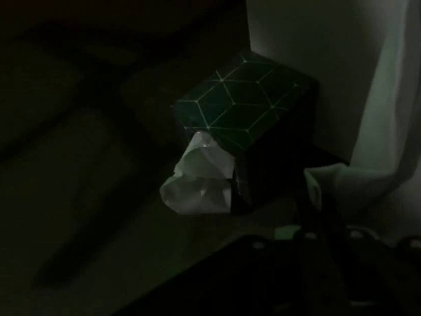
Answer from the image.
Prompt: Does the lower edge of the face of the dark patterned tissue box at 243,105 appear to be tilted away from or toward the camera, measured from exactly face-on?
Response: toward

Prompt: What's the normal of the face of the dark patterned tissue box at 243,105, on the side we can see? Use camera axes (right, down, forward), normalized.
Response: x=-0.13, y=-0.60, z=-0.79

